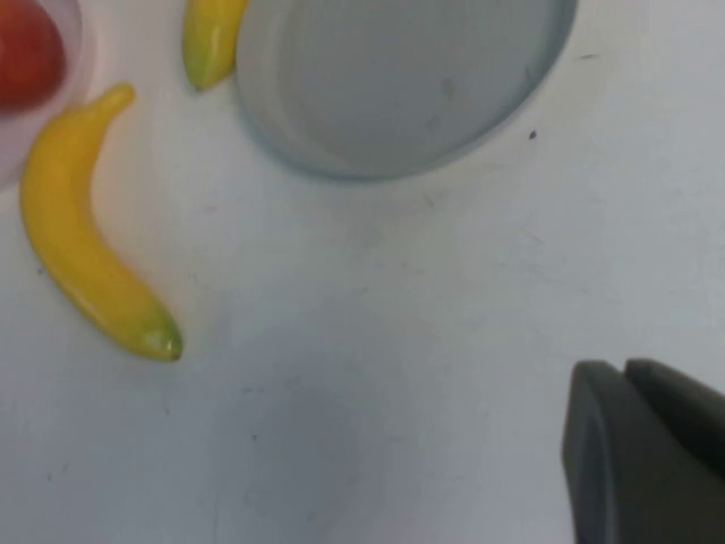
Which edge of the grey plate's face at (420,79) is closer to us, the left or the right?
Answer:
the right edge
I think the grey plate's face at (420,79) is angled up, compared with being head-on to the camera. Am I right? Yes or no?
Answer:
yes
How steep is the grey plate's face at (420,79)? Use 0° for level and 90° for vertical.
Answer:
2 degrees
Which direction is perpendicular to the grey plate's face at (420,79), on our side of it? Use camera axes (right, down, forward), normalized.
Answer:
[-0.34, -0.32, -0.88]
